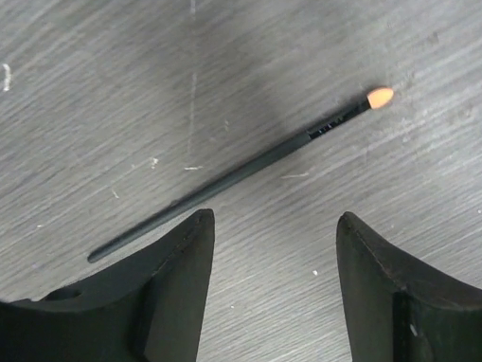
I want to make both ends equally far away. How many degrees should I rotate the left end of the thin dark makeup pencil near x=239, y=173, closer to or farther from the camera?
turn it 17 degrees closer to the camera
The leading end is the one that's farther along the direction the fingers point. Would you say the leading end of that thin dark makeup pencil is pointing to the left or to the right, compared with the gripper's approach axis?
right
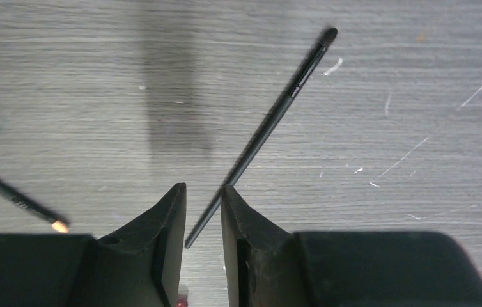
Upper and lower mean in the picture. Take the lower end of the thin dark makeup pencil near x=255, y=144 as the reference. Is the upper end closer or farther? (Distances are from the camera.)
closer
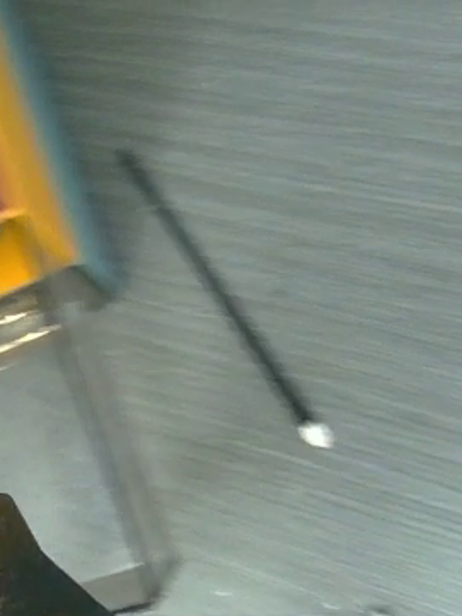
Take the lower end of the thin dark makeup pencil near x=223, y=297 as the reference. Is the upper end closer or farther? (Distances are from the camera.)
farther
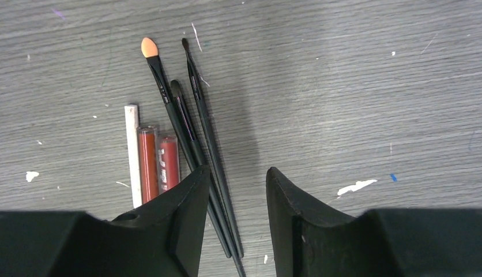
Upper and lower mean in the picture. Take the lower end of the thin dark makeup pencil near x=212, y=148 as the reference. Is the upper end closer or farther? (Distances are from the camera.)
closer
